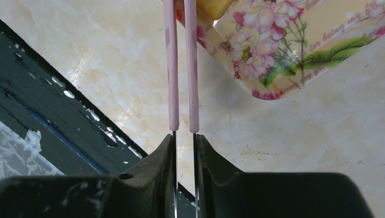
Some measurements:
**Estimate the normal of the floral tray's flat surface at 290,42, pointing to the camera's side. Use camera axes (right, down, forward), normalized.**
(-0.22, 0.43, -0.88)

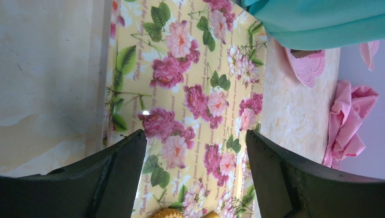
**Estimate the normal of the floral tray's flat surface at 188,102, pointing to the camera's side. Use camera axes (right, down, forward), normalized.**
(0.67, 0.06, -0.74)

